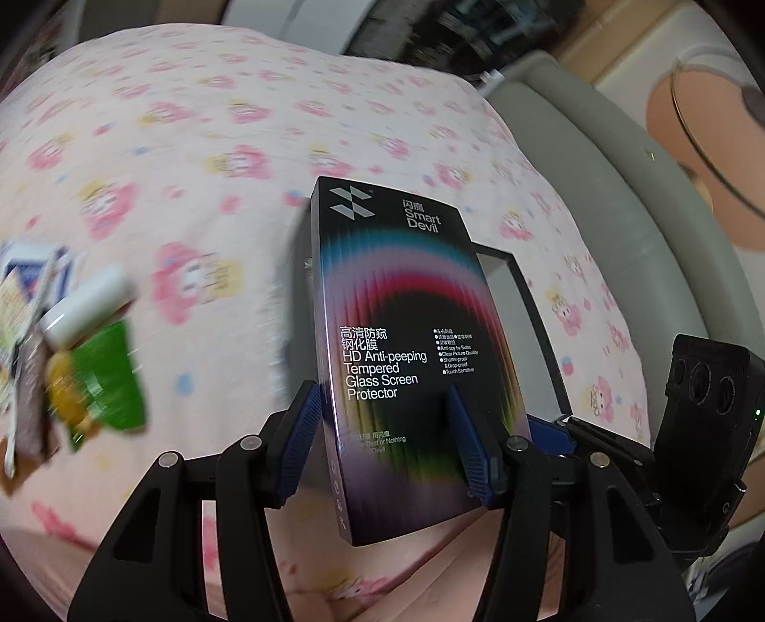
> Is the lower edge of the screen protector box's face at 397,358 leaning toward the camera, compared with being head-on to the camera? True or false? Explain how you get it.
Normal (right, down, forward): [0.37, -0.43, -0.82]
Result: True.
